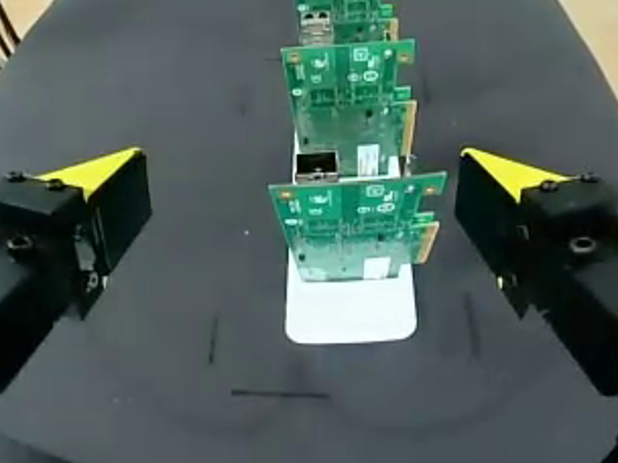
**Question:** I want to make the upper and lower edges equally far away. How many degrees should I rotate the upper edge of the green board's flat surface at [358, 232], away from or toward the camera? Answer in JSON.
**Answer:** {"turn": "away", "degrees": 65}

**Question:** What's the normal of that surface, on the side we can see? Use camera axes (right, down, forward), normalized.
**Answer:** [-0.03, 0.91, -0.42]

